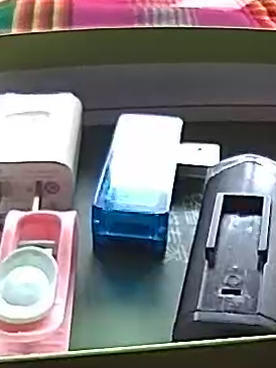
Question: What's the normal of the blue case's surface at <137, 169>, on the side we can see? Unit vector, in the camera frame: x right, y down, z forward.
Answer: x=0.03, y=-0.78, z=-0.62

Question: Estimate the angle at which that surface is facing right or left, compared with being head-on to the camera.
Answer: 3 degrees right

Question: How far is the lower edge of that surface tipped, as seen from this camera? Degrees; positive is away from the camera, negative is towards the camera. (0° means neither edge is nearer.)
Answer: -53

